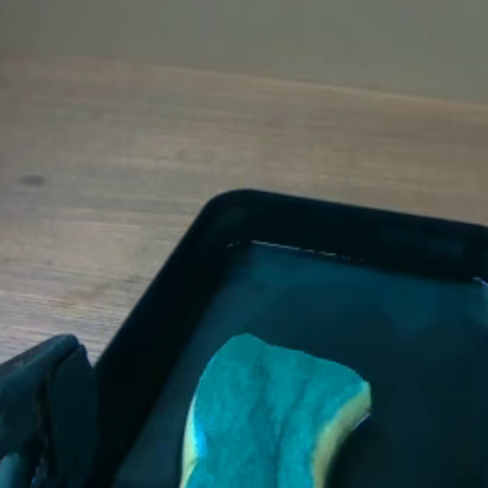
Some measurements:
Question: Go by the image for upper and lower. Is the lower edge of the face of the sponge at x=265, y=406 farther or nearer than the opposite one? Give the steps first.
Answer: Normal (right, down, forward): (-0.03, -0.76, -0.65)
Result: Nearer

